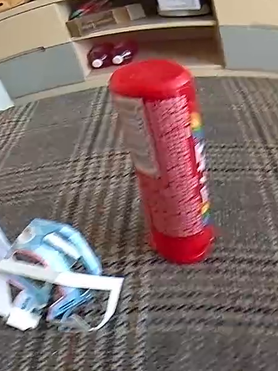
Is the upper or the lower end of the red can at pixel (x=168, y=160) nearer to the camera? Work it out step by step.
Ends: lower (x=186, y=264); upper (x=143, y=59)
Axis, upper to lower (right, down, forward): (0.19, 0.81, 0.56)
Result: the upper end
